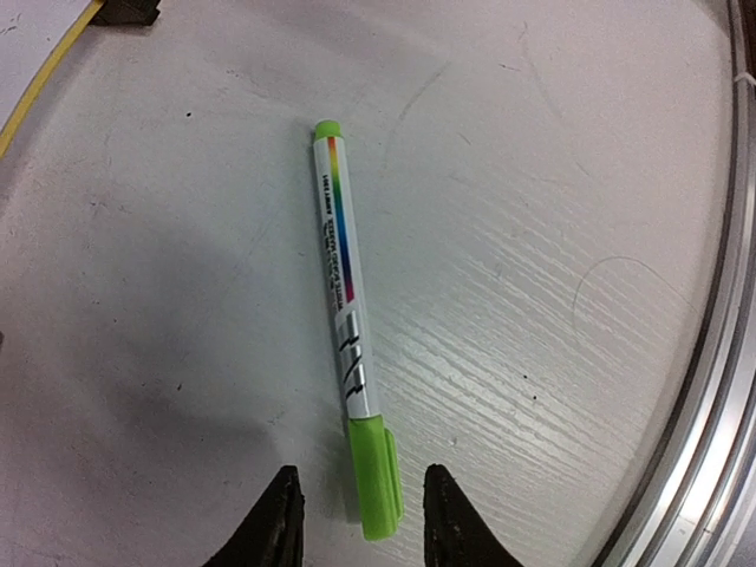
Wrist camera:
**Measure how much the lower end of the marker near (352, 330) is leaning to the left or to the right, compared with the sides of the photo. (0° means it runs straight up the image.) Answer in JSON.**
{"direction": "right", "degrees": 9}

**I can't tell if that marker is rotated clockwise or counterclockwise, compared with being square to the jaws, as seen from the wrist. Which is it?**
CCW

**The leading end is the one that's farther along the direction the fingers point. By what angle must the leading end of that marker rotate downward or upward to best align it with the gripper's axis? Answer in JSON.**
{"turn": "down", "degrees": 55}

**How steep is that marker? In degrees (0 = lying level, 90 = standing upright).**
1°

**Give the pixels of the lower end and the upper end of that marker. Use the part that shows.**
(386, 538) and (322, 121)

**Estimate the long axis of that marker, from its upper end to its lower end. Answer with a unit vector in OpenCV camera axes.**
(0.16, 0.98, -0.15)

